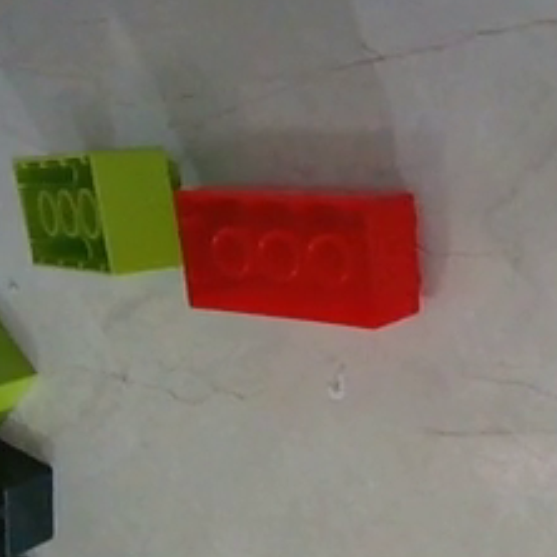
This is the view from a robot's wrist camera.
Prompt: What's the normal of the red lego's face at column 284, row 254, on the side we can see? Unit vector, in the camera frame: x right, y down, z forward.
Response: x=-0.66, y=0.15, z=-0.74

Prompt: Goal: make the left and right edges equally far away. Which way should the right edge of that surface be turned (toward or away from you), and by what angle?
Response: turn it away from me by 41°

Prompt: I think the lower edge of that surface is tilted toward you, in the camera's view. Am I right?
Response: no

